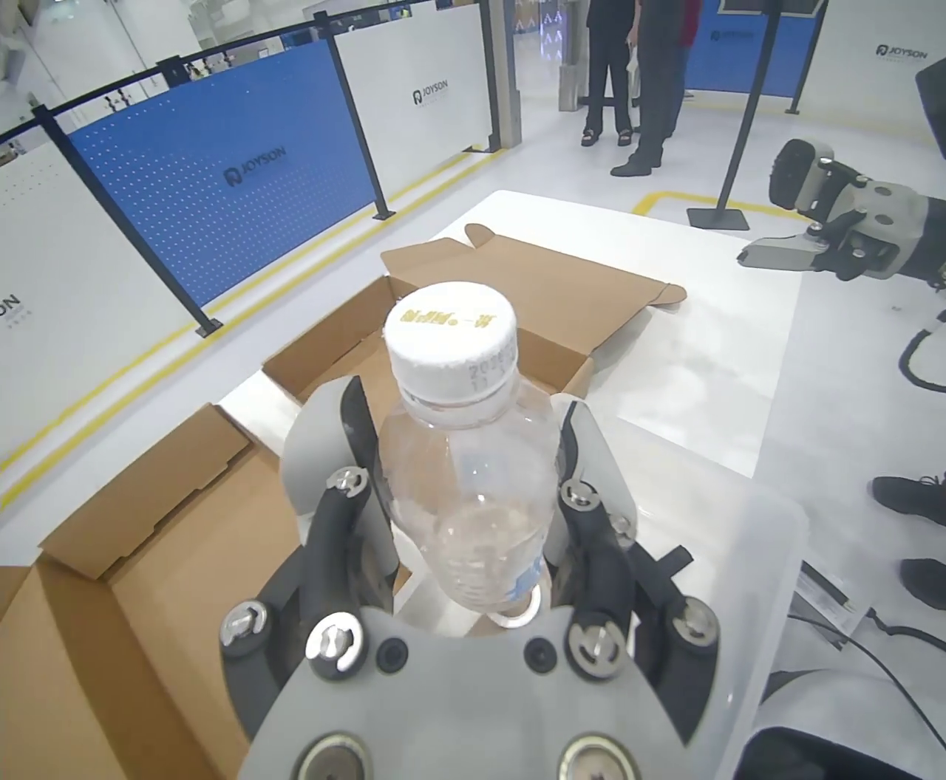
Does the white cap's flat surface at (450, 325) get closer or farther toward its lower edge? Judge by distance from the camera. closer
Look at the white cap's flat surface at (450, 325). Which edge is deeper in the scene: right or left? left
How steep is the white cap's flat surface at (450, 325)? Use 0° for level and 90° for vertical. 1°
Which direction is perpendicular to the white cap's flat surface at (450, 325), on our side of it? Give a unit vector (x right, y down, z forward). (-0.08, -0.63, -0.77)
